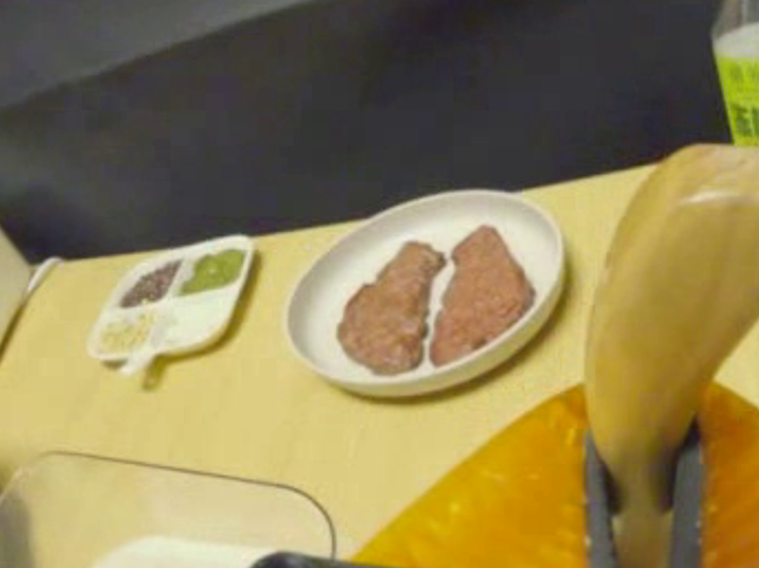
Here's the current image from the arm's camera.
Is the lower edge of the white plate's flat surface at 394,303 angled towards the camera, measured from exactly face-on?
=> Yep.
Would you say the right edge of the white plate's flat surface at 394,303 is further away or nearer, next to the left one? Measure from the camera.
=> Nearer.
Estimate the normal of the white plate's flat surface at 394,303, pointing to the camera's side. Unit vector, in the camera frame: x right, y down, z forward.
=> (-0.45, -0.69, -0.57)
